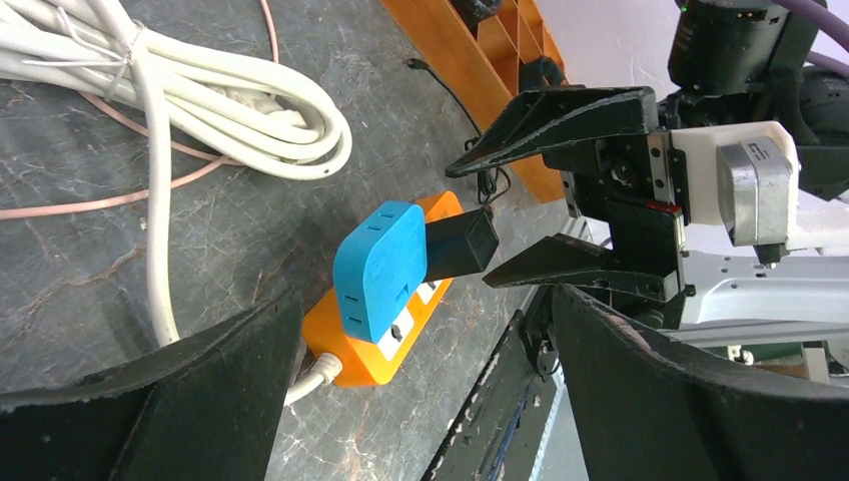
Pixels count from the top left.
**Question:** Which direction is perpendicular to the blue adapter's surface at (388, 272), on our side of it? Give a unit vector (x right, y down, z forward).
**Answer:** [0.91, 0.18, -0.38]

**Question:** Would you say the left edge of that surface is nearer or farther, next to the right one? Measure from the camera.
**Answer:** Nearer

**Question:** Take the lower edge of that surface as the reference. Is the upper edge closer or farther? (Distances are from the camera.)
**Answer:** Closer

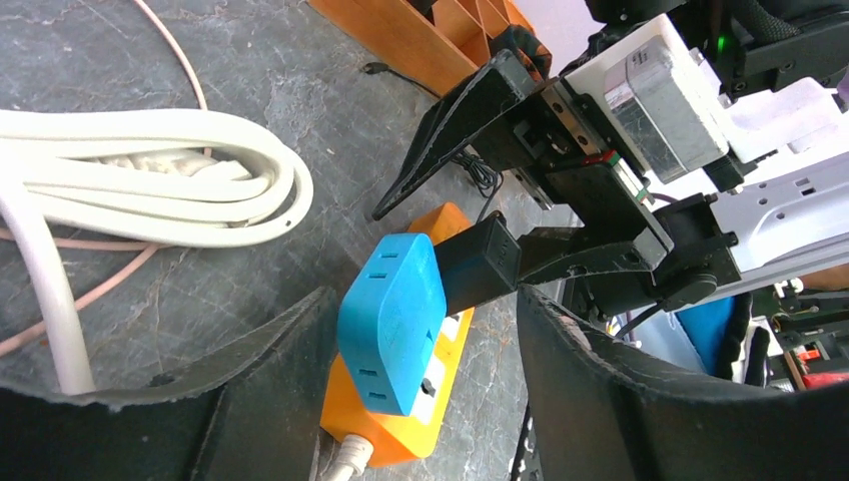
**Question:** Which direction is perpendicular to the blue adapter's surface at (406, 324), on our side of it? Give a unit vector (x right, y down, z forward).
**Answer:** [0.92, -0.07, -0.39]

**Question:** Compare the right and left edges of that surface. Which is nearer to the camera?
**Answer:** Left

